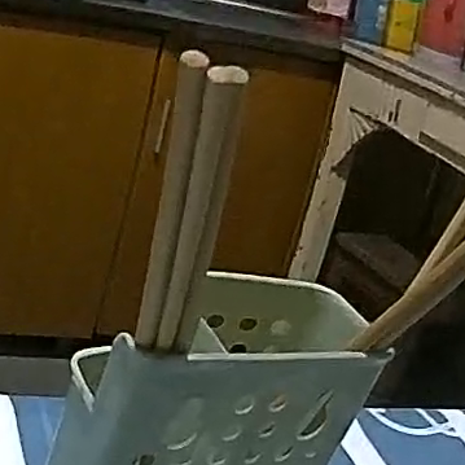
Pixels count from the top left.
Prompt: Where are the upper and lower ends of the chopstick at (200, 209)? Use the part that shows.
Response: (227, 65) and (167, 352)

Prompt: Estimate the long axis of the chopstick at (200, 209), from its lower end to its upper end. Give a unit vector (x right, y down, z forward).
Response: x=0.19, y=-0.68, z=-0.71

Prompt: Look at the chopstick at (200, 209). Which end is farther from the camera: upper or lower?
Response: Lower

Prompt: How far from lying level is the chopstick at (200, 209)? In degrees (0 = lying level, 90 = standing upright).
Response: 63°

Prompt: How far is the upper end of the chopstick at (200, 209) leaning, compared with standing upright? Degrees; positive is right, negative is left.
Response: -3

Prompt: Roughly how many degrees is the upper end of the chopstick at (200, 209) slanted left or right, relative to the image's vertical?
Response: Right by 12°

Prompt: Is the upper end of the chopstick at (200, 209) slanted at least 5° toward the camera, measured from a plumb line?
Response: Yes

